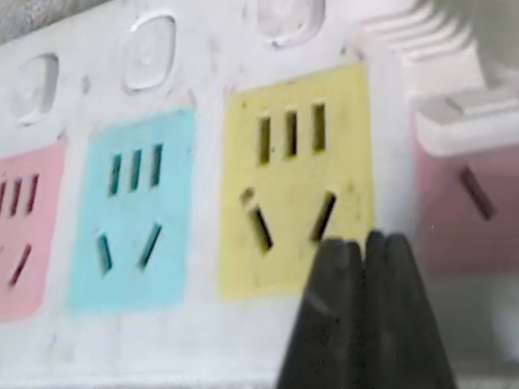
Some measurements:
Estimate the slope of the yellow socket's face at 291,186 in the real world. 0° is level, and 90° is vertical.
3°
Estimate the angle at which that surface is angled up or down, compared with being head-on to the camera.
6° up
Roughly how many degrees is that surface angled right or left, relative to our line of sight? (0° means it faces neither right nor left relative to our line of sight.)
36° left
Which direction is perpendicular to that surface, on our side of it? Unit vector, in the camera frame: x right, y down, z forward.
x=-0.62, y=-0.09, z=-0.78
